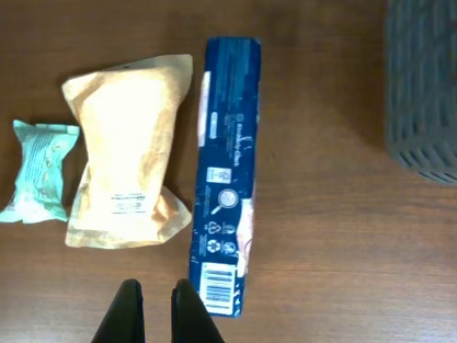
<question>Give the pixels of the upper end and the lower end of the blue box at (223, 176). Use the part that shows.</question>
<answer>(229, 37) and (216, 315)</answer>
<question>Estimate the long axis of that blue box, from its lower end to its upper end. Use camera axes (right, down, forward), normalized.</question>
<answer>(0.04, -1.00, 0.07)</answer>
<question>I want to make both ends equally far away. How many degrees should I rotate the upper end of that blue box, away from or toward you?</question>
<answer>Turn it 3° toward me.</answer>
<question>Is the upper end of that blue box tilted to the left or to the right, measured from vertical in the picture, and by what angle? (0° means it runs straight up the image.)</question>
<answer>3° to the right.</answer>
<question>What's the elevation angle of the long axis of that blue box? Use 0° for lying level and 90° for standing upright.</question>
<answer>1°.</answer>
